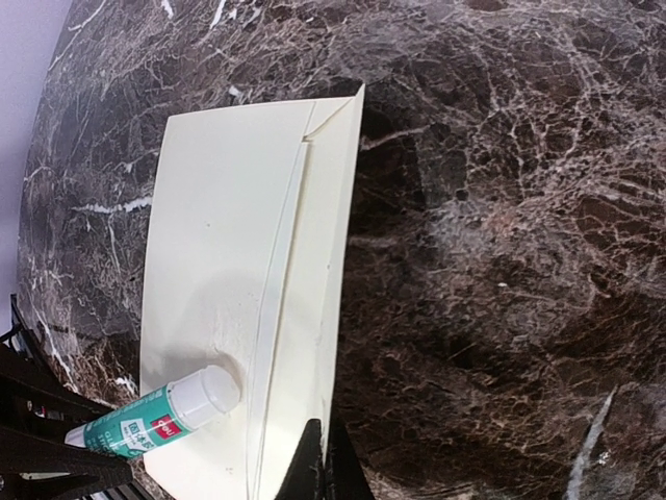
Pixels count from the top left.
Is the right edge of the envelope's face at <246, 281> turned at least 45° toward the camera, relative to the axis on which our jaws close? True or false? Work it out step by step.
Normal (right, down, forward): [-0.49, -0.01, -0.87]
Line between the fingertips: [1.00, -0.01, 0.02]
Result: false
